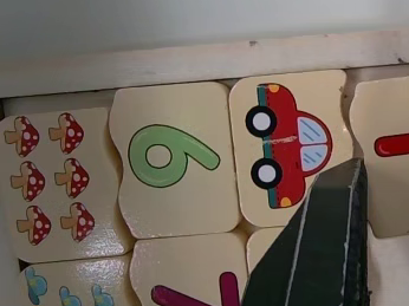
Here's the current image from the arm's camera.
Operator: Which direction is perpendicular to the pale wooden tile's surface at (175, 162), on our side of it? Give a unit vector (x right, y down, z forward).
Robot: (-0.35, 0.09, -0.93)
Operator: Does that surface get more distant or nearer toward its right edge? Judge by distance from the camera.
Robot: nearer
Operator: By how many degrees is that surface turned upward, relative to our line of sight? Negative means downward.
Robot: -7
